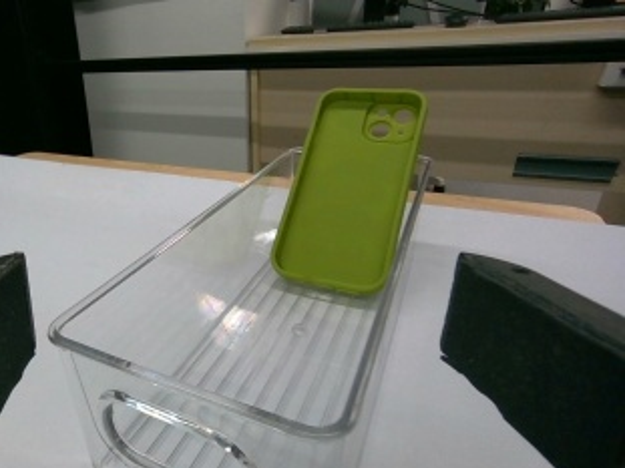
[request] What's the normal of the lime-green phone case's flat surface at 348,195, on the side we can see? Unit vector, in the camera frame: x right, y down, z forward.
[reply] [-0.11, -0.41, -0.91]
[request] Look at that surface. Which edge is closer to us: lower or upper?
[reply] The lower edge
